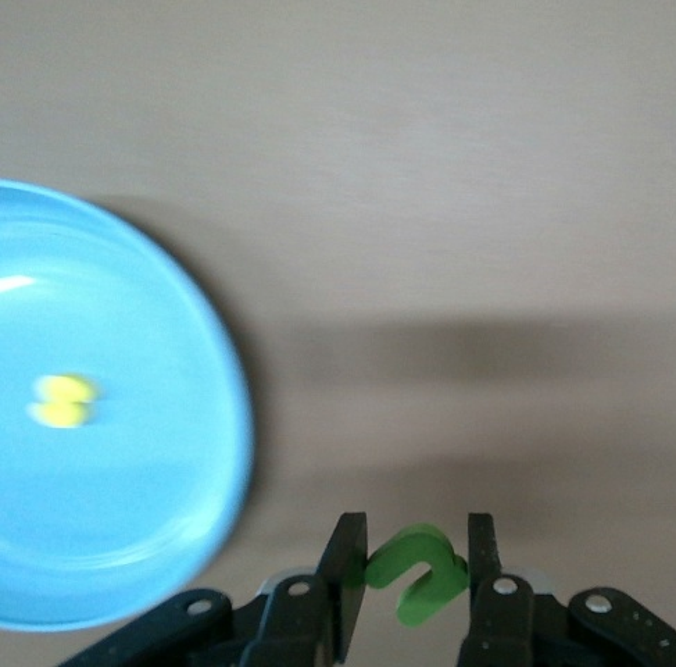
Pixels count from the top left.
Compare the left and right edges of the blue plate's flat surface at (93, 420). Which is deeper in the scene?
the left edge
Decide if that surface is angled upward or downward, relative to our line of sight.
downward
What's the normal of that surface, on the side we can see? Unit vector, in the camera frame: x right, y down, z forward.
(-0.24, 0.15, -0.96)
